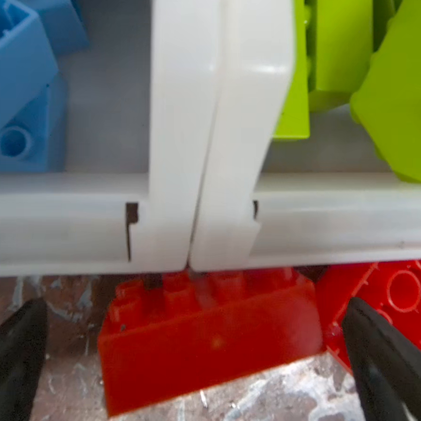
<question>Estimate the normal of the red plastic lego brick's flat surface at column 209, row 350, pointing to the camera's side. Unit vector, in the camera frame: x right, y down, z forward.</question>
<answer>(0.20, 0.09, -0.98)</answer>
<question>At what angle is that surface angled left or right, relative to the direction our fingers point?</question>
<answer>Right by 10 degrees</answer>
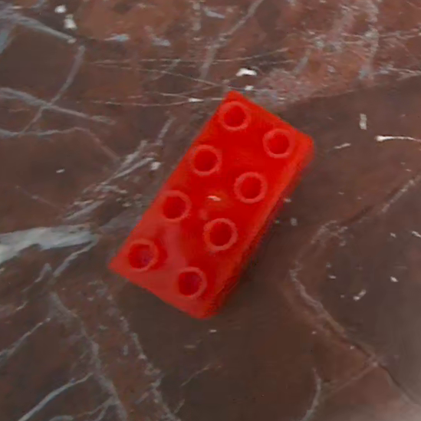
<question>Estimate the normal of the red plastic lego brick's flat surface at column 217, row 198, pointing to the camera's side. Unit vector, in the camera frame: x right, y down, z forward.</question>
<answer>(-0.22, -0.14, -0.97)</answer>
